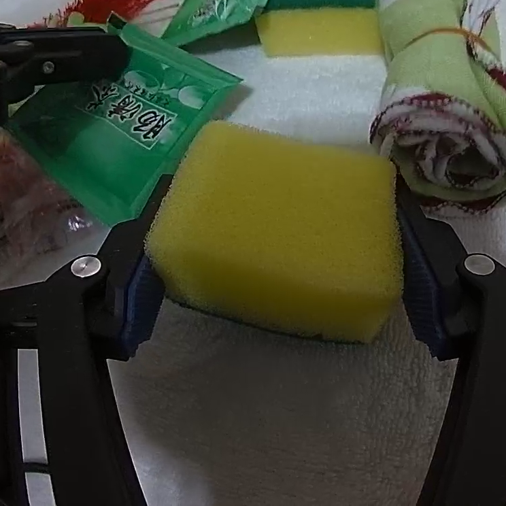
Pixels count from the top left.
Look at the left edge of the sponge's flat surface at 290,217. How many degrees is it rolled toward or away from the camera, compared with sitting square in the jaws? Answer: toward the camera by 7 degrees
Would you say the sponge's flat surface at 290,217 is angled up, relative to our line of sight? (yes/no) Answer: yes
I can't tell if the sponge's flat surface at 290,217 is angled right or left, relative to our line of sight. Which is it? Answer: right
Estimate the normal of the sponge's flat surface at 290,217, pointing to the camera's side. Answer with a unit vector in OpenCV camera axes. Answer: x=0.08, y=-0.51, z=-0.86
